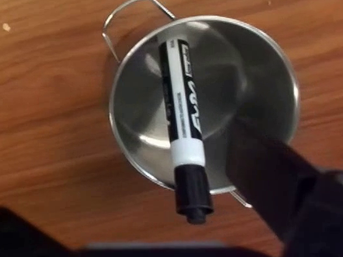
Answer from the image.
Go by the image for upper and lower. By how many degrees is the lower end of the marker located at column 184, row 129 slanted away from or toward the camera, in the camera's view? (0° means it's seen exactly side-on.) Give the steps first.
Ends: lower column 196, row 224; upper column 173, row 38
Axis, upper to lower (right, down, forward): [0.08, 0.90, -0.43]
Result: 26 deg toward the camera.

